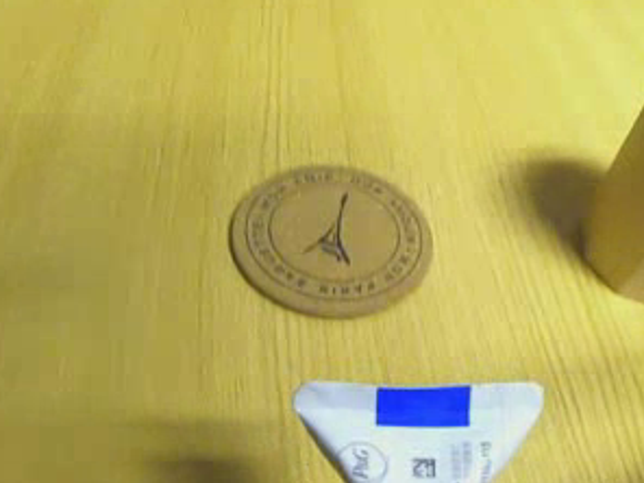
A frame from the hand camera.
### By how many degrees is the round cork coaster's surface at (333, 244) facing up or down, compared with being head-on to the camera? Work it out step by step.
Normal (right, down, forward): [0.13, -0.60, -0.79]
Result: Up by 37°

